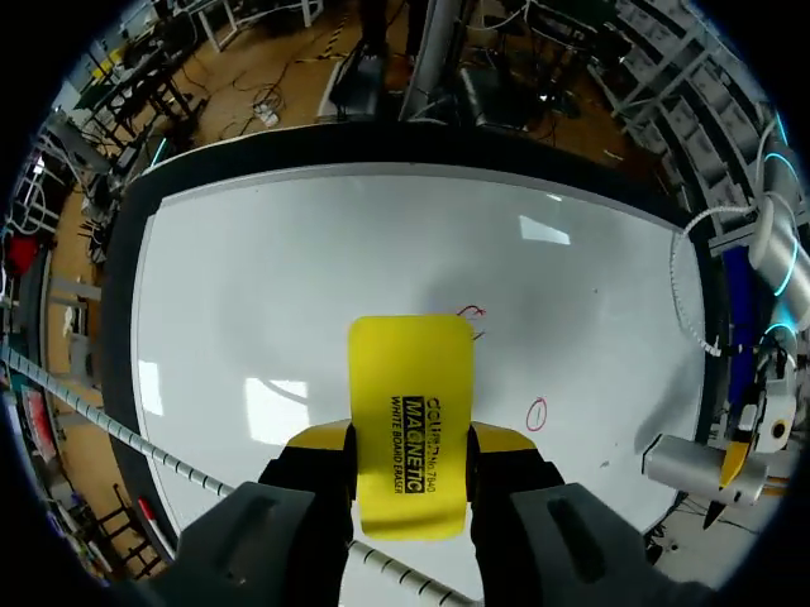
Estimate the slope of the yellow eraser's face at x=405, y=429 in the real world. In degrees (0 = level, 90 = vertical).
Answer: 4°
